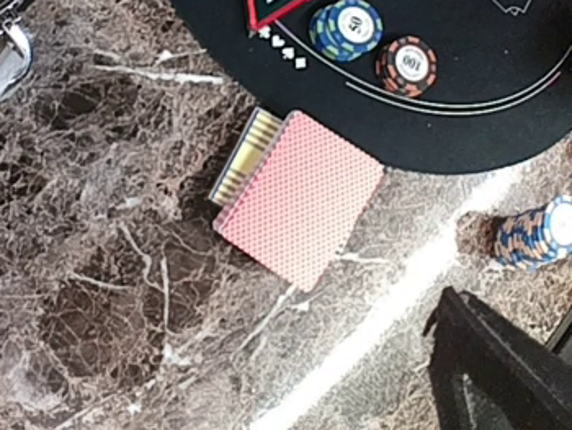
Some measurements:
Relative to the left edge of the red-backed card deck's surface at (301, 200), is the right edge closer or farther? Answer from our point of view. farther
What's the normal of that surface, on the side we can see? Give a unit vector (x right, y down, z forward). [0.26, -0.04, -0.97]
